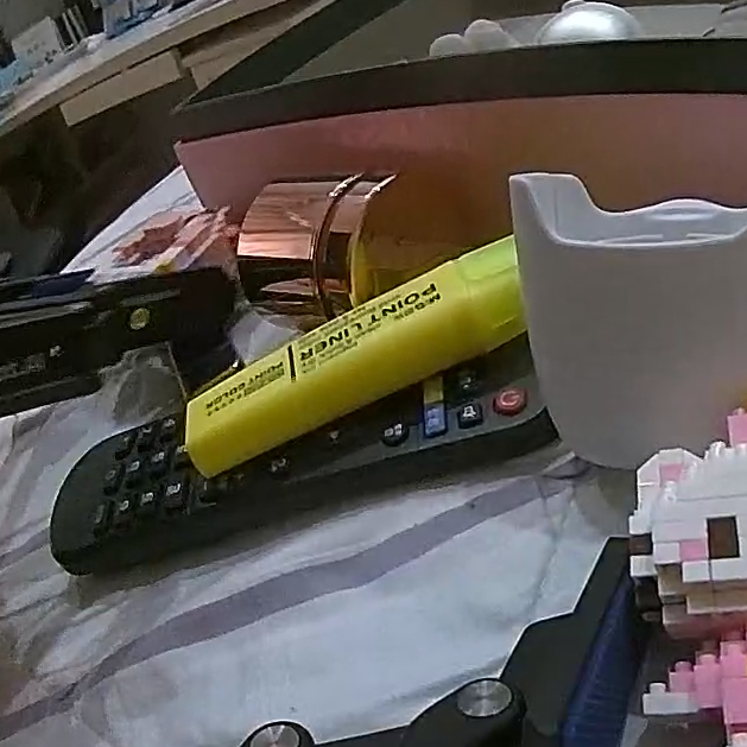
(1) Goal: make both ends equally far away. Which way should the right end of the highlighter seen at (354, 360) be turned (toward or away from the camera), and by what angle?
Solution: Turn it away from the camera by 8°
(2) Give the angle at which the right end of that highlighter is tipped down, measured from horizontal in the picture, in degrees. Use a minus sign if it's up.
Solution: -28
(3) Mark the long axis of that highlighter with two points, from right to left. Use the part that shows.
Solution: (528, 275) and (187, 453)
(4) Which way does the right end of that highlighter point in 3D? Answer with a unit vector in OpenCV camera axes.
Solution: (0.89, -0.43, -0.11)
